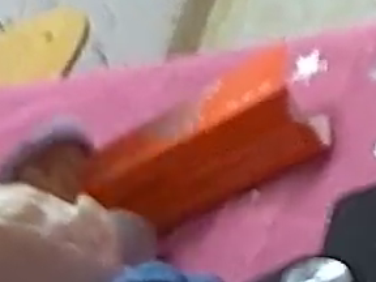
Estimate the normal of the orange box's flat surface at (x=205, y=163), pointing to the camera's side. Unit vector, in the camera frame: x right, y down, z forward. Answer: [-0.30, 0.31, -0.90]
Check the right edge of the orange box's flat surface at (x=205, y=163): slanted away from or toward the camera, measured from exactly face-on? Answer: Toward the camera
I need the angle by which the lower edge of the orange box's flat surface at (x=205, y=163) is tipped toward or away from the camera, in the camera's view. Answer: Away from the camera by 21 degrees
